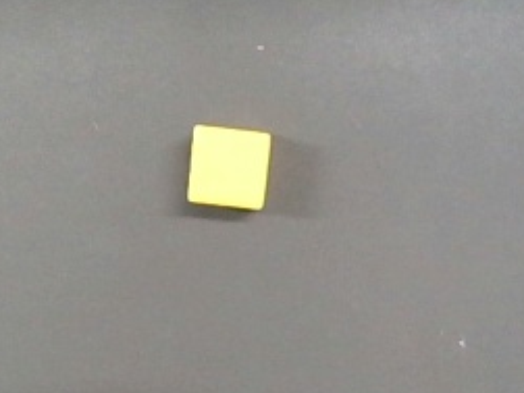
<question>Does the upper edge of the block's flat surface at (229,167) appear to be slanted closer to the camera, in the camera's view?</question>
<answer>Yes</answer>
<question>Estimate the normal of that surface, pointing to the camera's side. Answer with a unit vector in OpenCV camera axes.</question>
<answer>(0.01, 0.22, -0.98)</answer>
